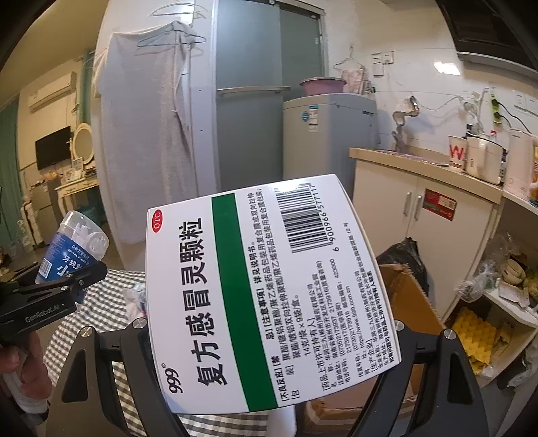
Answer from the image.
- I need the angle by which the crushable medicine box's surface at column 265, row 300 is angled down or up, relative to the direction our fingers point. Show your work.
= Normal (right, down, forward): (0.02, -0.43, -0.90)
Fingers: (0.00, -0.22, 0.98)
Result: 38 degrees up.
